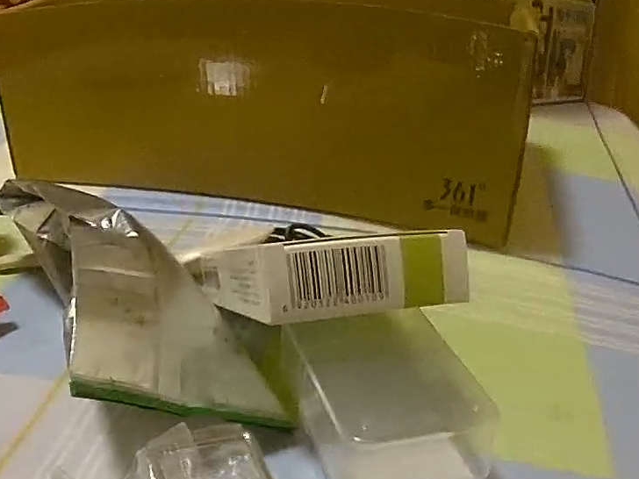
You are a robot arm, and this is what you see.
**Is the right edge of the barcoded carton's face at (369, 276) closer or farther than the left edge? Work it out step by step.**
Normal (right, down, forward): x=0.30, y=-0.02, z=-0.95
Result: farther

